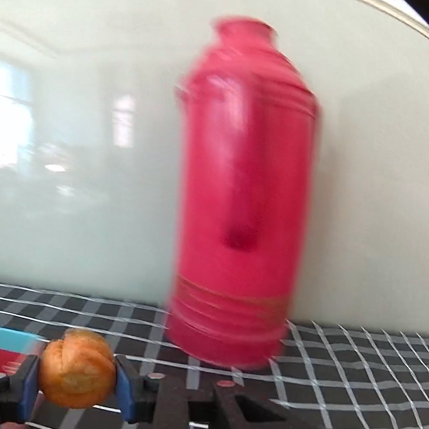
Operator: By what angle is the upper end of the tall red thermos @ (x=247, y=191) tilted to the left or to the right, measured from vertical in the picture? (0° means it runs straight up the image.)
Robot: 3° right
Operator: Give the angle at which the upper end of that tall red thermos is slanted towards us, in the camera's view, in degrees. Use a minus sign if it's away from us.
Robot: 7
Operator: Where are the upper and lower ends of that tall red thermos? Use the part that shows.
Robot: (x=238, y=16) and (x=220, y=366)
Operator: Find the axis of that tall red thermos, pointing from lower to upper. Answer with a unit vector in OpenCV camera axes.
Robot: [0.08, -0.98, -0.18]
